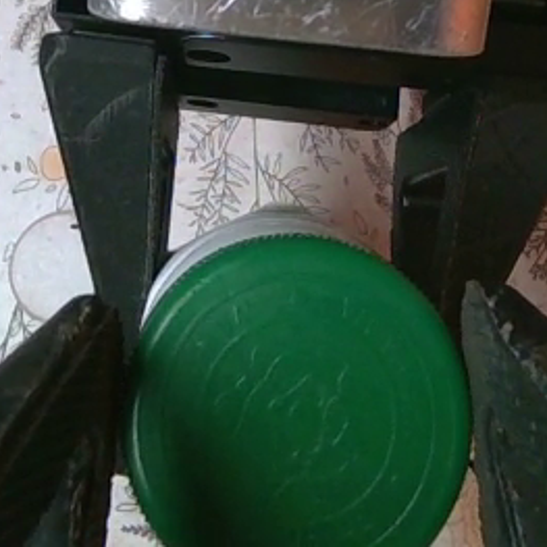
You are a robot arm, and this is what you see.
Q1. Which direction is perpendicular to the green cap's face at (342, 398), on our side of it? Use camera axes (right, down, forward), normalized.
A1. [0.13, 0.13, -0.98]

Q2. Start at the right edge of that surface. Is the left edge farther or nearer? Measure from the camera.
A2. nearer

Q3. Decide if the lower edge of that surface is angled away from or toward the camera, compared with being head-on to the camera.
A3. away

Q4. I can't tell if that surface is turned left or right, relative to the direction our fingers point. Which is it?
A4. right

